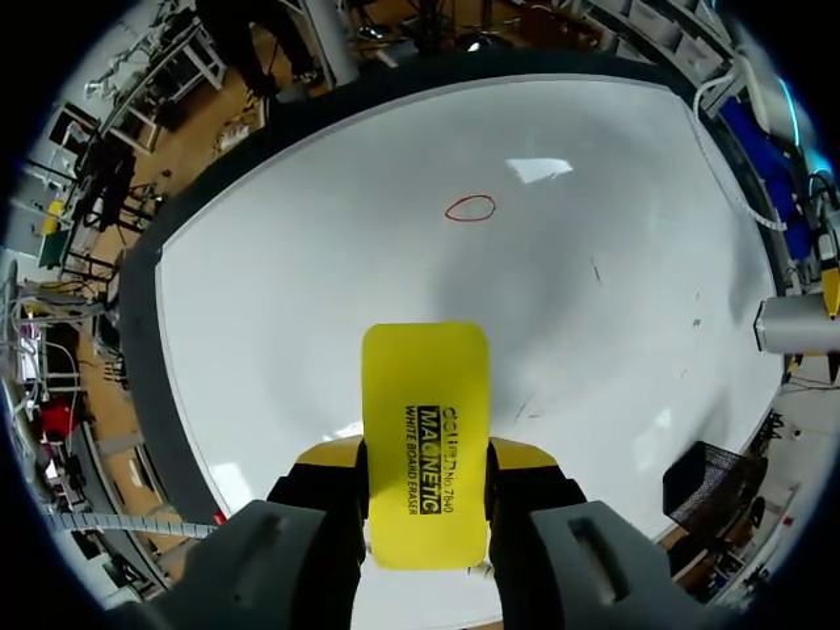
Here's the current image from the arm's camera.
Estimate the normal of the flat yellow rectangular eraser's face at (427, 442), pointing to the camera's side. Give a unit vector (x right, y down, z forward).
(0.02, -0.25, -0.97)
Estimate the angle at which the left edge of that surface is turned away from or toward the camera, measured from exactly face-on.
Toward by 2°.
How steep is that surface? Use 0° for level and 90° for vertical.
11°.
